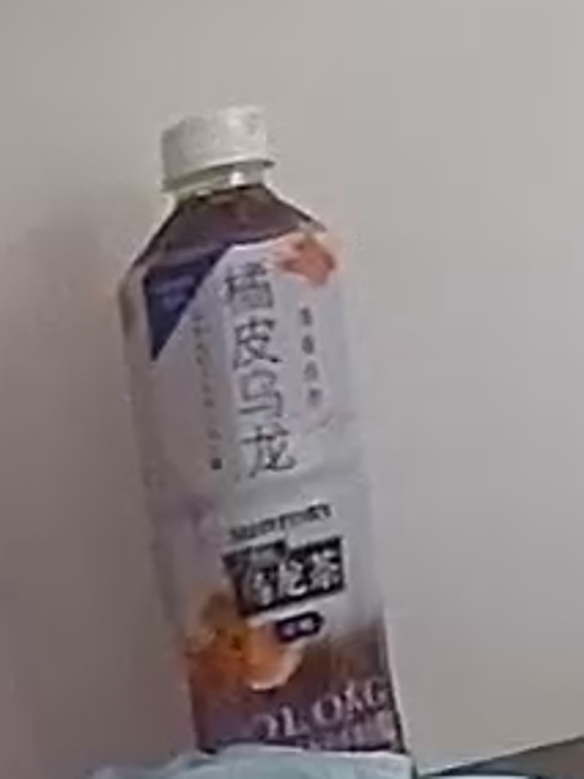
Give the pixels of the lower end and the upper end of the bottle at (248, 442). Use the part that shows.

(304, 773) and (211, 112)

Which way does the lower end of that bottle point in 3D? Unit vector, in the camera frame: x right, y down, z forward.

[0.18, 0.98, -0.03]

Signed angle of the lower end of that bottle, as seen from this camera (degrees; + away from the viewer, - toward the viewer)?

-1

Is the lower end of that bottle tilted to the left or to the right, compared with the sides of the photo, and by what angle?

8° to the right

